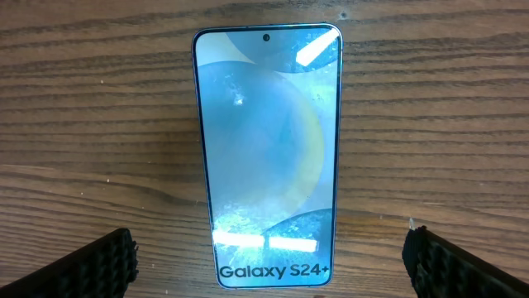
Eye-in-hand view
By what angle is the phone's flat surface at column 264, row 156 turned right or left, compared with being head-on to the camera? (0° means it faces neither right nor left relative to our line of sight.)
0 degrees
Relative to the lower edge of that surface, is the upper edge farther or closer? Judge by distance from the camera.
Closer
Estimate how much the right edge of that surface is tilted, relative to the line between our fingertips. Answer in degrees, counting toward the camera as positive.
0
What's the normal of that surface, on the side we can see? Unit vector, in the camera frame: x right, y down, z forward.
x=0.00, y=0.28, z=-0.96
